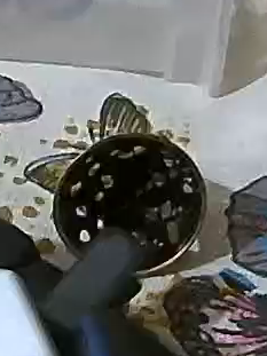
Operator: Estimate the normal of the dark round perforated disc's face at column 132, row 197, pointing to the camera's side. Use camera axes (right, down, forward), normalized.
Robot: x=0.14, y=0.29, z=-0.95
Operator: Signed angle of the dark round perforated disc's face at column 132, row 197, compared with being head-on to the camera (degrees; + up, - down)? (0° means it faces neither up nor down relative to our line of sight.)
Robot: -18
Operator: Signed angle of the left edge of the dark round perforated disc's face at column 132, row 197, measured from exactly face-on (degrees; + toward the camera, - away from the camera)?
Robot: 8
